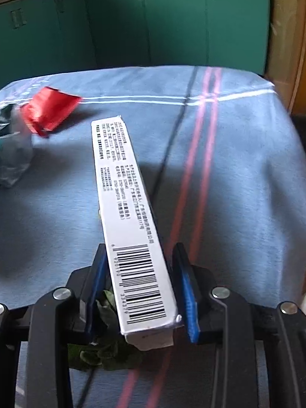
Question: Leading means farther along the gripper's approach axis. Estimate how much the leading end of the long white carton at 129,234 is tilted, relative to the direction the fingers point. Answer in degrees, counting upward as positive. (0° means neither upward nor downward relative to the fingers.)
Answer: 35

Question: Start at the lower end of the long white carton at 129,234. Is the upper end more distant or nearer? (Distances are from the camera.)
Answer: More distant

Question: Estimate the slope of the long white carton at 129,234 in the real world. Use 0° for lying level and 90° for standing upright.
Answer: 1 degree

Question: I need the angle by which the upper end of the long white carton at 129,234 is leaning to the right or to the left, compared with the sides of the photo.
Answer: 13 degrees left

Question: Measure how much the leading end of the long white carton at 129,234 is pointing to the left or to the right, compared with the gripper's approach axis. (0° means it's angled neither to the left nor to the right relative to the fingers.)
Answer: 15 degrees left

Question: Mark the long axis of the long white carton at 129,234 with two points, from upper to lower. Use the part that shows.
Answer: 105,118 and 157,349

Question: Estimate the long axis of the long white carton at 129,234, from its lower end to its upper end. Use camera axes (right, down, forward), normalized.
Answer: (-0.25, -0.78, 0.58)

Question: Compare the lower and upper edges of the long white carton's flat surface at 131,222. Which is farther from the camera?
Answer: Upper

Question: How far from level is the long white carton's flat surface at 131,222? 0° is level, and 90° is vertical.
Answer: 6 degrees

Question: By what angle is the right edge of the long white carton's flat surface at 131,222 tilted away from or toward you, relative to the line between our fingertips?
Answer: 0 degrees

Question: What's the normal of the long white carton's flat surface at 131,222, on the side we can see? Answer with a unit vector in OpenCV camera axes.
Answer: (0.04, -0.60, -0.80)

